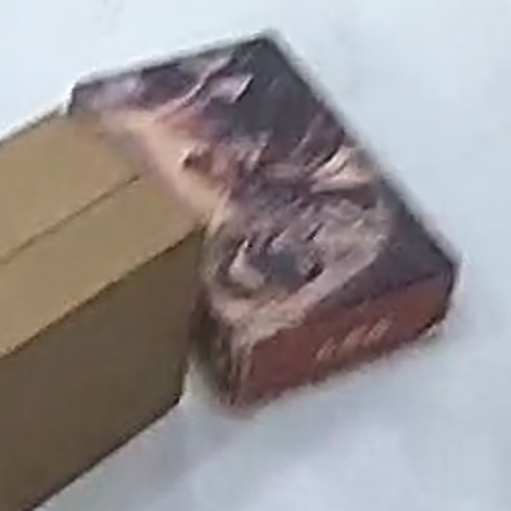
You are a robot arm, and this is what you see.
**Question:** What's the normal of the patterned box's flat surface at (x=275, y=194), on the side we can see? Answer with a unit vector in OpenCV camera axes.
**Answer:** (0.14, -0.66, -0.74)

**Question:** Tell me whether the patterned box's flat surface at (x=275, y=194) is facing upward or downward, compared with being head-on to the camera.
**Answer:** upward

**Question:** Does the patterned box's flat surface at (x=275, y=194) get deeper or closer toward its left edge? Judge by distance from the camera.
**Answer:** closer

